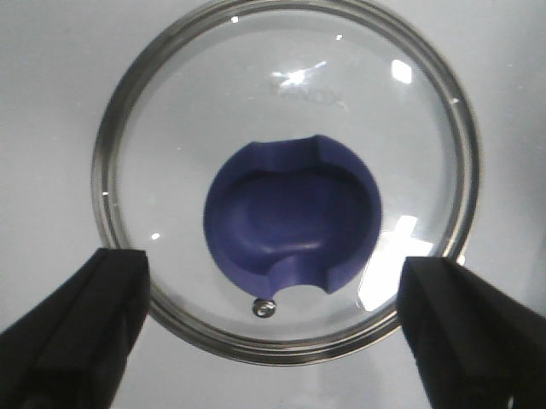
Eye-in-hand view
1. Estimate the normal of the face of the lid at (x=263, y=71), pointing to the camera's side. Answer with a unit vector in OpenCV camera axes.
(0.00, 0.24, -0.97)
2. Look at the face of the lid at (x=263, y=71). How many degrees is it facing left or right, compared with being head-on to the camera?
1 deg left
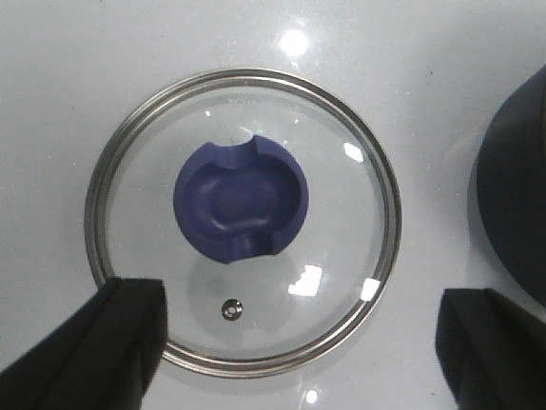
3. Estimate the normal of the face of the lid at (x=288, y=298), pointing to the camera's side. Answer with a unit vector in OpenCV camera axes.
(-0.01, -0.19, -0.98)
